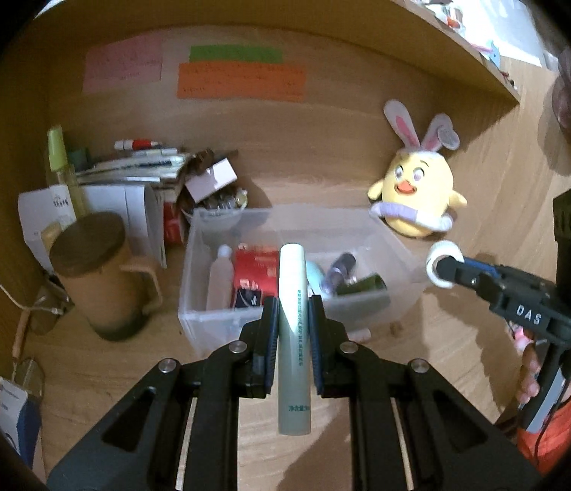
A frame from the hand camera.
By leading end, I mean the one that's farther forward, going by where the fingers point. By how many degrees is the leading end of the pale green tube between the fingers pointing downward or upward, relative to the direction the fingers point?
up by 39 degrees

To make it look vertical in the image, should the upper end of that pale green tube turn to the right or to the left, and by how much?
0 degrees

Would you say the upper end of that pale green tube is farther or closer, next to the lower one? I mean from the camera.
farther

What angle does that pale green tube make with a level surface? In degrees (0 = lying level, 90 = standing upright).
17 degrees

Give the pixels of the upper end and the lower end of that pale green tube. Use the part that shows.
(293, 243) and (293, 435)

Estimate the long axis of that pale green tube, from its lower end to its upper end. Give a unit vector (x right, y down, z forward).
(0.02, -0.81, 0.58)

